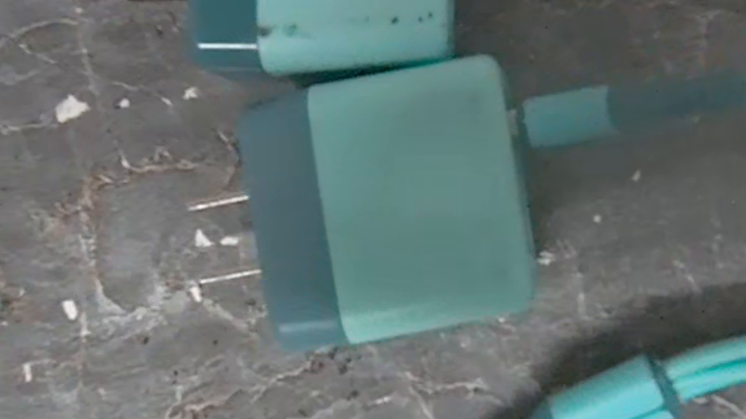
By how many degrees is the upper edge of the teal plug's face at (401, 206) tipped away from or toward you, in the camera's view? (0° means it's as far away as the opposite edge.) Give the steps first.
Normal (right, down, forward): x=-0.19, y=0.03, z=-0.98
Result: 1° toward
